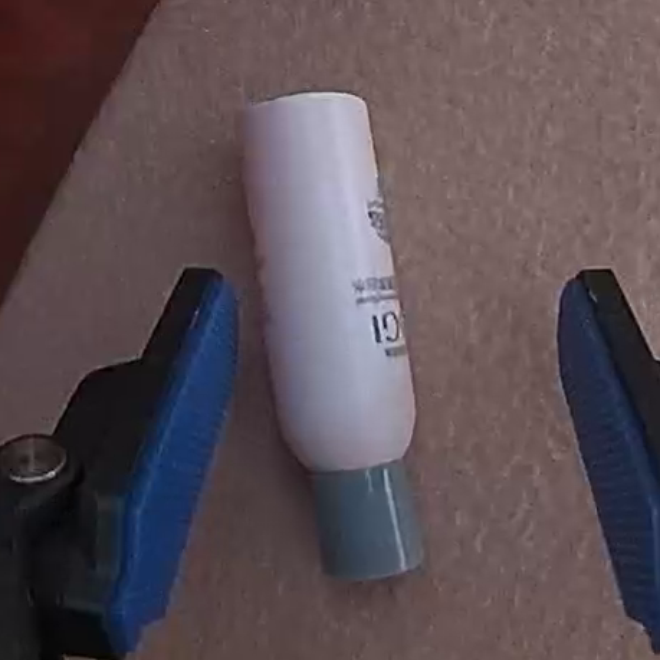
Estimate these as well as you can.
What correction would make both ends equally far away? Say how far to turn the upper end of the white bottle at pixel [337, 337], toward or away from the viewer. Turn it away from the viewer by 4 degrees
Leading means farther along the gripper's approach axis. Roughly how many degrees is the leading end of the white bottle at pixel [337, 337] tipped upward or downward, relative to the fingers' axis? Upward by 62 degrees
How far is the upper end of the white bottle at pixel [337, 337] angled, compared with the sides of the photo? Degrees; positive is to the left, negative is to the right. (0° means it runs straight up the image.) 8
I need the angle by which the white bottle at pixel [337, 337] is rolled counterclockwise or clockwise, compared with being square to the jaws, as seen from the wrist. Counterclockwise by 10 degrees
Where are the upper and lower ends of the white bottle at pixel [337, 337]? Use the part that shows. [303, 93] and [376, 578]
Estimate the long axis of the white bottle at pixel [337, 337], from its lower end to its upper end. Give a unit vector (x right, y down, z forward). (-0.14, -0.99, -0.05)
